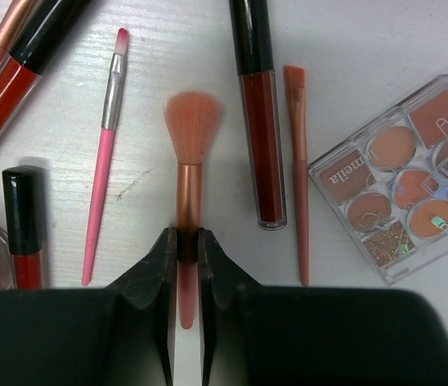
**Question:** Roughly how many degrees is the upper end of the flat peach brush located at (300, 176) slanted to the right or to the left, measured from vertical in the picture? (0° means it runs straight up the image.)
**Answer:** left by 3°

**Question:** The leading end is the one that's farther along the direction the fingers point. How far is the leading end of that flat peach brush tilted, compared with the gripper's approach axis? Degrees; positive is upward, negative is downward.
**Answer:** 62

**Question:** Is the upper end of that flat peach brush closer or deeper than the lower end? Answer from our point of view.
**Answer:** closer

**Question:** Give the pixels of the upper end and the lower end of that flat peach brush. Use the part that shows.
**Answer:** (294, 64) and (305, 286)

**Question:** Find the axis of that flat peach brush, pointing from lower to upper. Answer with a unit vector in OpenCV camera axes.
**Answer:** x=-0.13, y=-0.92, z=-0.37

